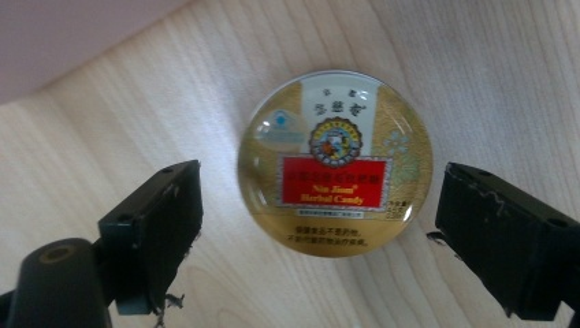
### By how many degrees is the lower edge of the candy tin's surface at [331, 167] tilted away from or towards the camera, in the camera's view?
away by 19°

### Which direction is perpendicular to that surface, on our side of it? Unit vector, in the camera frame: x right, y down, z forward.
(-0.06, 0.32, -0.95)

